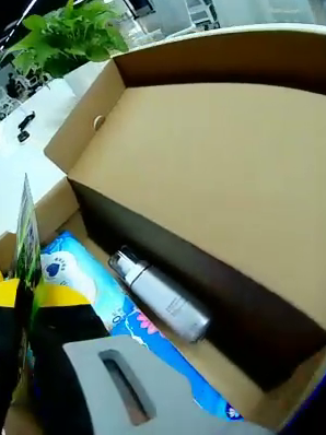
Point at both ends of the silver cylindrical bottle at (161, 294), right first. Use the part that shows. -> (203, 335) and (116, 252)
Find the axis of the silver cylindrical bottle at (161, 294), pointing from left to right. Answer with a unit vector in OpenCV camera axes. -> [0.72, 0.39, -0.57]
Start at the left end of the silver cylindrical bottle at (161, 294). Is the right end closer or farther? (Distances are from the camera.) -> Closer.
